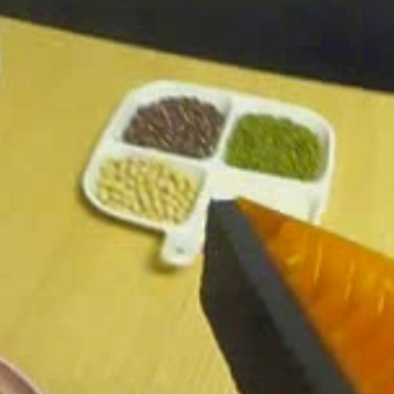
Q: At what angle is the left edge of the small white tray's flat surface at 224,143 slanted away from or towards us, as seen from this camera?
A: towards by 6 deg
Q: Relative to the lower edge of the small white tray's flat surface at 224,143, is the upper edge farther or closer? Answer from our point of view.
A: farther
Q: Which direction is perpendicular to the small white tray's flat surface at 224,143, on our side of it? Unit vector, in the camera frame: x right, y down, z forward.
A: (0.07, -0.64, -0.77)
